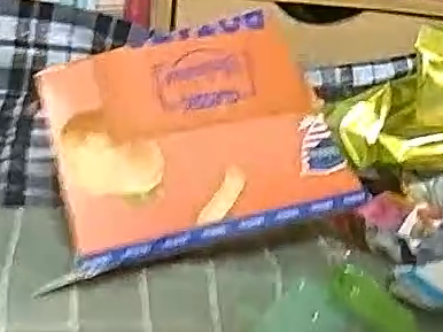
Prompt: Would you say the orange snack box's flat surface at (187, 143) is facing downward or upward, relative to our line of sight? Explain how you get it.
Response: Normal (right, down, forward): x=0.38, y=-0.16, z=-0.91
Result: Upward.

